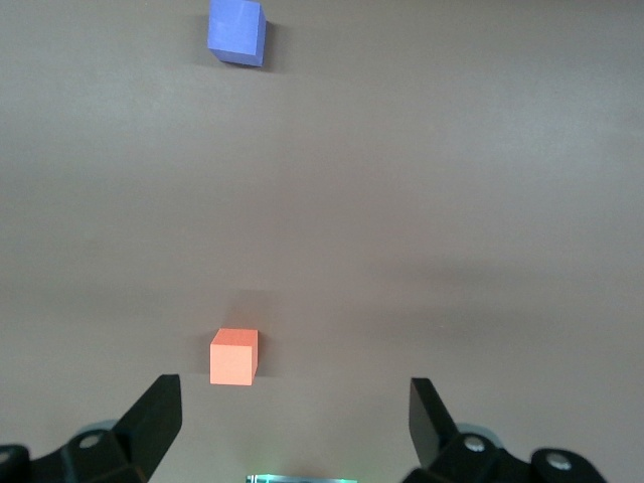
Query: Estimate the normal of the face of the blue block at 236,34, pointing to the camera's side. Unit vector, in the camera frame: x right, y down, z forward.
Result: [0.02, 0.13, -0.99]
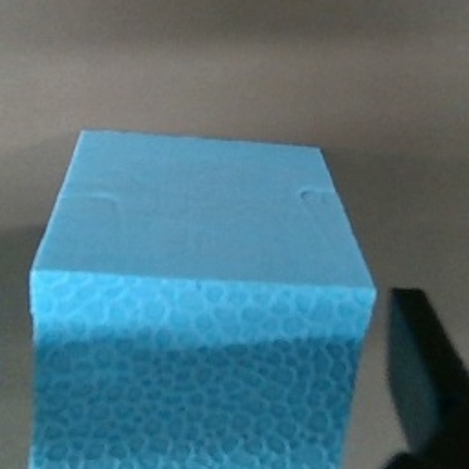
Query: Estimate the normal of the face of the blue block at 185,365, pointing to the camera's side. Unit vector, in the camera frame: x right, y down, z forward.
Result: [0.06, 0.51, -0.86]
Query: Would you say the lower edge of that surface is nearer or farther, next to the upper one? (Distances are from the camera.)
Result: Farther.
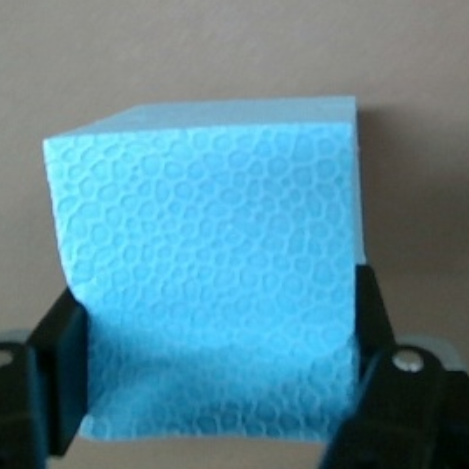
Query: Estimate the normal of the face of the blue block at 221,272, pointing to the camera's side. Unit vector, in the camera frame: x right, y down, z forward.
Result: [-0.15, 0.29, -0.95]
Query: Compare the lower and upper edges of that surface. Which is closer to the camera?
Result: Upper.
